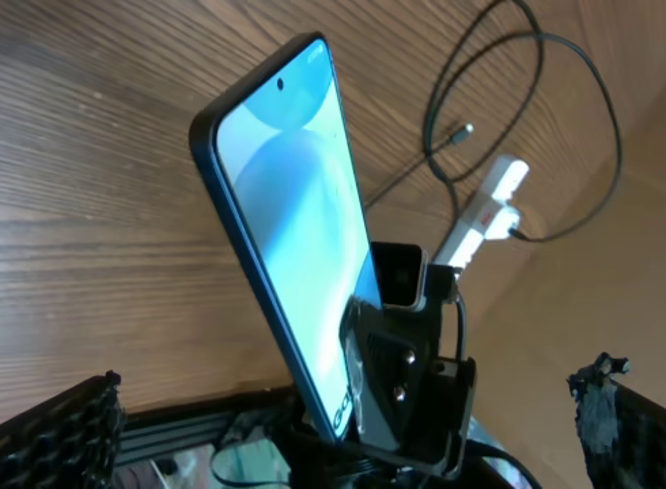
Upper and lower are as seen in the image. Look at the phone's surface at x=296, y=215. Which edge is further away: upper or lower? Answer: Lower
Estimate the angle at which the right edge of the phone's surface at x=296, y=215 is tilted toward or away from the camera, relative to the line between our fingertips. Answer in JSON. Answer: {"direction": "away", "degrees": 63}
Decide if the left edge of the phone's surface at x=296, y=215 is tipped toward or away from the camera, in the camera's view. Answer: Toward
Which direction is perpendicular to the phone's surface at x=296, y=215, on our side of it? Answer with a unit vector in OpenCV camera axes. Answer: x=0.89, y=0.11, z=-0.45
